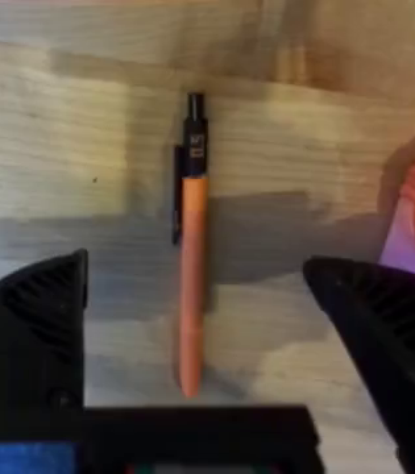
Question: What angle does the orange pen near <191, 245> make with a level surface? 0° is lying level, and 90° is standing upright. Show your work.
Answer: Ends: upper <192, 93>; lower <190, 397>
Axis, lower to upper (right, down, forward): (0.01, -0.95, -0.33)
Up: (0.26, 0.30, -0.92)
Result: 1 degree

